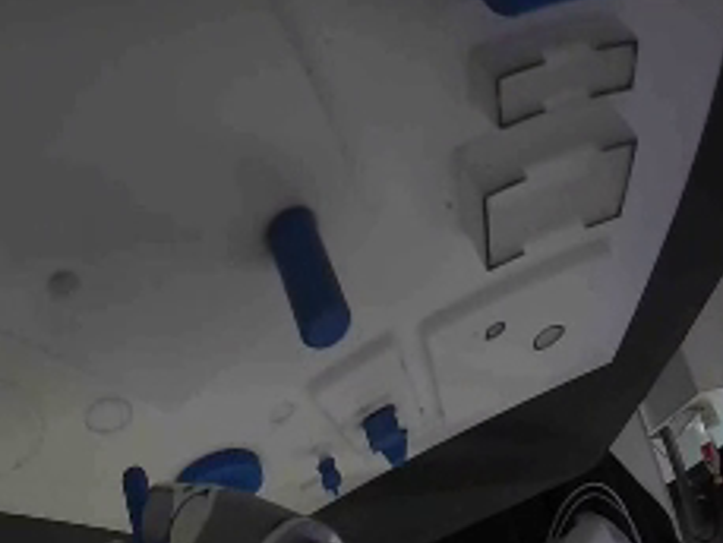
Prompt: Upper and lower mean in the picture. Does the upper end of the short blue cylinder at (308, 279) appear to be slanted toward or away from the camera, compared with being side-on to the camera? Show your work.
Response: Ends: upper (283, 212); lower (331, 345)
Axis, lower to upper (right, down, forward): x=-0.35, y=-0.76, z=0.55
Result: Away from the camera.

